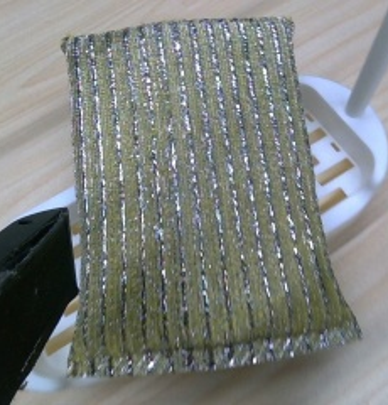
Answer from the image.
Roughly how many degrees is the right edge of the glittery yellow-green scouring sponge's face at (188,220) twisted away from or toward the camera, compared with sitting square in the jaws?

1° away

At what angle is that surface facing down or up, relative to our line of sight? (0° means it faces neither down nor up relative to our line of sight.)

12° up

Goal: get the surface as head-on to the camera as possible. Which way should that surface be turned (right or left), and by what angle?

turn it 3° right

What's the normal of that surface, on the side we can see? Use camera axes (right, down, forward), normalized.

[-0.04, -0.25, -0.97]

